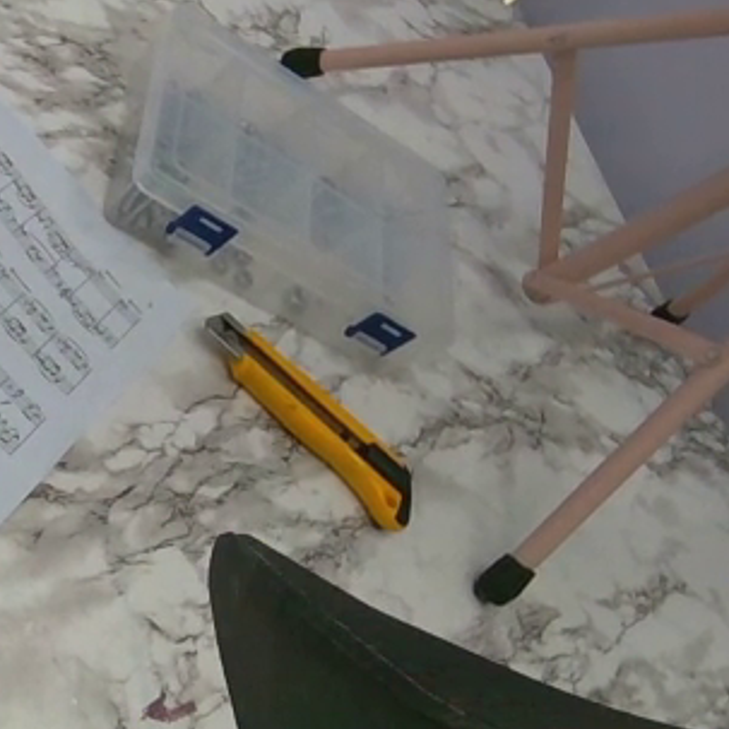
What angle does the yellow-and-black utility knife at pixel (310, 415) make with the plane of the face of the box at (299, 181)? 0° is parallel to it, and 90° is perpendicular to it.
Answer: 1°
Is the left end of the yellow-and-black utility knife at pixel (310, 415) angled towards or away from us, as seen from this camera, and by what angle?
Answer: 18° towards us
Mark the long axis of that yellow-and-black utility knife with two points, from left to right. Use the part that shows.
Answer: (208, 320) and (417, 515)
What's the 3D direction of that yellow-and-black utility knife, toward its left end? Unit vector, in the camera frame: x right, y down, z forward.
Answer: x=-0.67, y=-0.68, z=-0.30
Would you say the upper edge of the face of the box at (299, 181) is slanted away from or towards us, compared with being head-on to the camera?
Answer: away from us
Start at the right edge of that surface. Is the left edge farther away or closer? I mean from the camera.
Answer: closer
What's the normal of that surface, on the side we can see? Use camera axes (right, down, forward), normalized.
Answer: x=0.71, y=-0.44, z=-0.55
